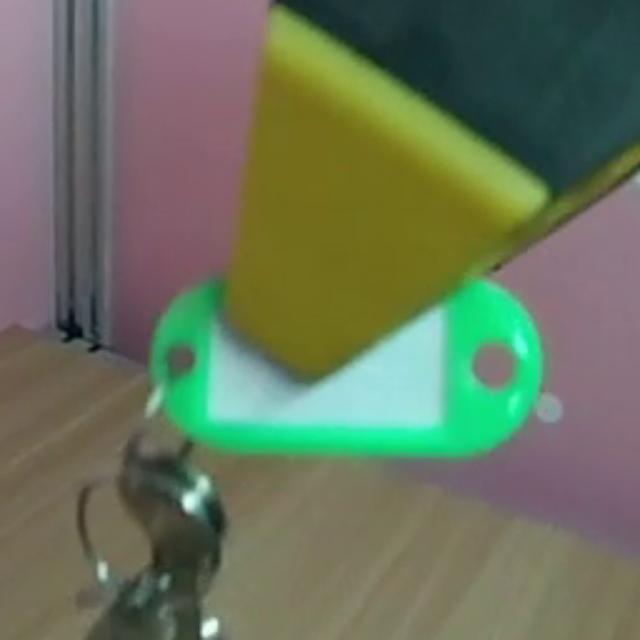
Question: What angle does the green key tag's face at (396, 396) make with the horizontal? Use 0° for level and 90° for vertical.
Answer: 64 deg

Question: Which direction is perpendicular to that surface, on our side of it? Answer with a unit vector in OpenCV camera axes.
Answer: [-0.13, -0.03, -0.99]

